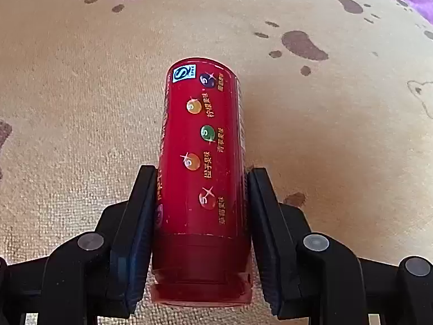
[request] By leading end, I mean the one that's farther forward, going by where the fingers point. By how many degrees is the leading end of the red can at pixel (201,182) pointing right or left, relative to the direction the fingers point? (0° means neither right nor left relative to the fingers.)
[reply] Right by 2 deg
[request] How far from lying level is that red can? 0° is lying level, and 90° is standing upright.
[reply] 10 deg
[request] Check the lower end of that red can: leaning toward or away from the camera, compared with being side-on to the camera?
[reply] Toward the camera
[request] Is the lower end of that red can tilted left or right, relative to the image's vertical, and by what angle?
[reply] Left by 1 deg
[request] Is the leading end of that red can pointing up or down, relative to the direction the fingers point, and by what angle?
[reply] Up by 36 deg
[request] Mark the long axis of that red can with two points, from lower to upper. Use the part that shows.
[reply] (199,306) and (204,58)
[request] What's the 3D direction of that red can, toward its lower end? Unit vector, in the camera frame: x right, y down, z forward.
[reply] x=0.01, y=0.90, z=-0.44
